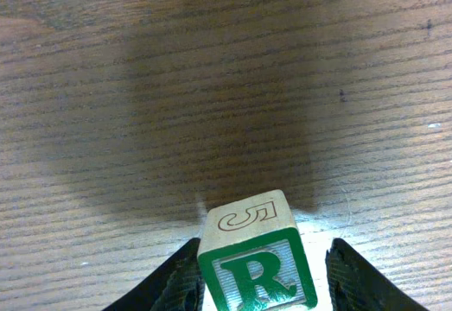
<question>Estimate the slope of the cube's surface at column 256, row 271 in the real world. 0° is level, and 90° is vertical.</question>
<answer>4 deg</answer>
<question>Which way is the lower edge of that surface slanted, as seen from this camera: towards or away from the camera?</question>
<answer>away</answer>
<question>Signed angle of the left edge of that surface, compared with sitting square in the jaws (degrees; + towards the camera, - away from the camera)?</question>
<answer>4</answer>
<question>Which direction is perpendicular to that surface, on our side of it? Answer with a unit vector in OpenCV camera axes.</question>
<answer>[-0.07, 0.17, -0.98]</answer>
